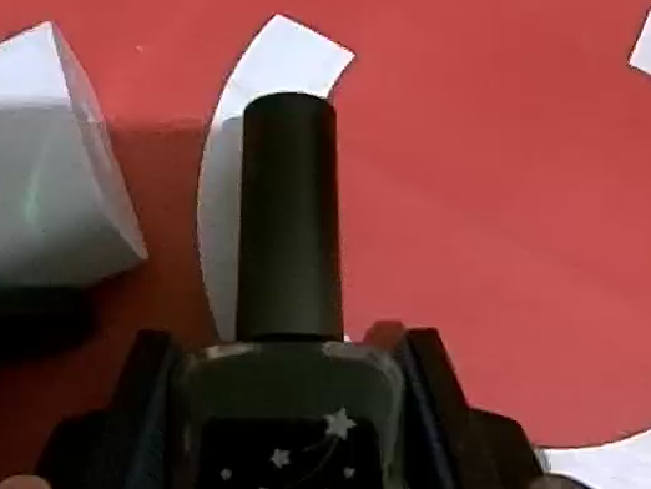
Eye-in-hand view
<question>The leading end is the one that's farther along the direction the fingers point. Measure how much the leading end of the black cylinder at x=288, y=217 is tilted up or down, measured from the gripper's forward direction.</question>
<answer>45 deg up</answer>
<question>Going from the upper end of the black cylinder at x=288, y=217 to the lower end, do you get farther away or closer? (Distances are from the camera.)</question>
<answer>closer</answer>
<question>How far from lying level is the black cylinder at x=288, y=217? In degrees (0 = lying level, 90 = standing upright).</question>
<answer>1 deg</answer>
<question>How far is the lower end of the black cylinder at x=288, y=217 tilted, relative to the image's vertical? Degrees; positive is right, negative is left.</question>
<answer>-1</answer>
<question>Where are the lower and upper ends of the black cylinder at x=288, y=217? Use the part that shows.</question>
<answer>x=286, y=339 and x=291, y=94</answer>
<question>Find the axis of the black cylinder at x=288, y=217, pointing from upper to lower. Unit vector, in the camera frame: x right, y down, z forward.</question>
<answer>x=0.00, y=0.92, z=-0.40</answer>
